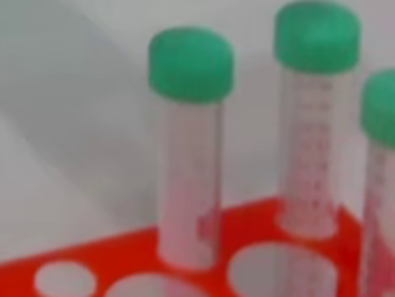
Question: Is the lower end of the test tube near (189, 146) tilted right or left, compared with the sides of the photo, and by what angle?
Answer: left by 1°

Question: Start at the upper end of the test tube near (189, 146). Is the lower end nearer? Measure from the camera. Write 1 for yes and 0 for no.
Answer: 0

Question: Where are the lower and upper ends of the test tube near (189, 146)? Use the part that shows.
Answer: (186, 270) and (192, 27)

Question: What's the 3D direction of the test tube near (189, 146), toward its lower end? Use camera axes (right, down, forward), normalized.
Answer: x=-0.05, y=0.77, z=0.64

